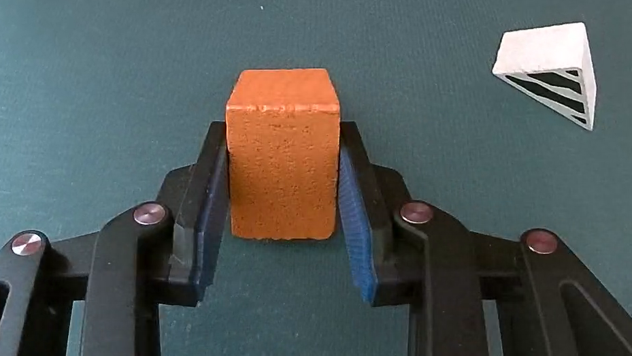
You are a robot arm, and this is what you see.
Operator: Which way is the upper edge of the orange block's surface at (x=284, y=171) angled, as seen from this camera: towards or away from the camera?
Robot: Towards the camera.
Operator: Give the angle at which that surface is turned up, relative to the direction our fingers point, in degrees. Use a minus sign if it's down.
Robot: 7
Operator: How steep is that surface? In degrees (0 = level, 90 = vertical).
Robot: 49°.
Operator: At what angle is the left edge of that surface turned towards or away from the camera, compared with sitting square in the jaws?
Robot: 1° away from the camera.
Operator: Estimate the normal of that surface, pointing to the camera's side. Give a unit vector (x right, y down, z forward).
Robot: [0.05, 0.48, -0.87]
